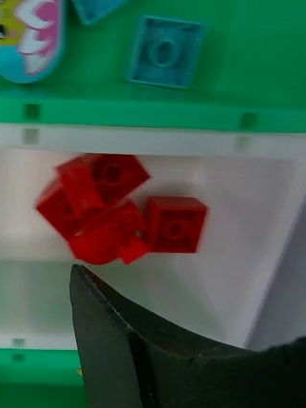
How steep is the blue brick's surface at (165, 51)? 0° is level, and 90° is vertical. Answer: 5°
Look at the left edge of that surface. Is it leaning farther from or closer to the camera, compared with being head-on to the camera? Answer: closer to the camera
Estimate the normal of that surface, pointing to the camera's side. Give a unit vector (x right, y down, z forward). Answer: x=0.25, y=0.33, z=-0.91
